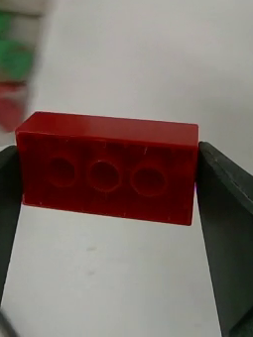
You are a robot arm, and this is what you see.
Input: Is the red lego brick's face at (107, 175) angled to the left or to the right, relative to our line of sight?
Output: To the left.
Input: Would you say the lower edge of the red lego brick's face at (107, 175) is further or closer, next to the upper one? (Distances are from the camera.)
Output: Further.
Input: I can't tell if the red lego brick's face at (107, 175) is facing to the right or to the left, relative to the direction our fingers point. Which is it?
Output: To the left.
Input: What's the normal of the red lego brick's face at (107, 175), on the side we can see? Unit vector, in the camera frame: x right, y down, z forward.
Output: x=-0.15, y=0.48, z=-0.86
